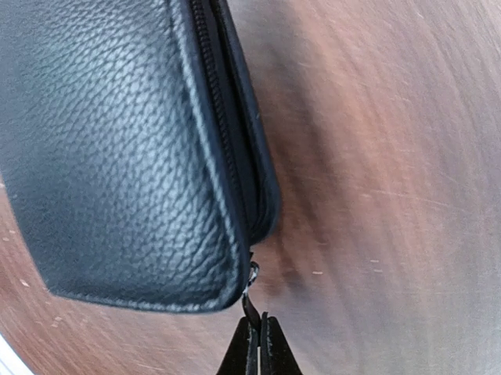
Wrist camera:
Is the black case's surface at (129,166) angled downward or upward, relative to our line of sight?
downward

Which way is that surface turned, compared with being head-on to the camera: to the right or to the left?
to the left

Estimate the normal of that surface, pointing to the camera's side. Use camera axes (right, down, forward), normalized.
[-0.19, 0.22, -0.96]

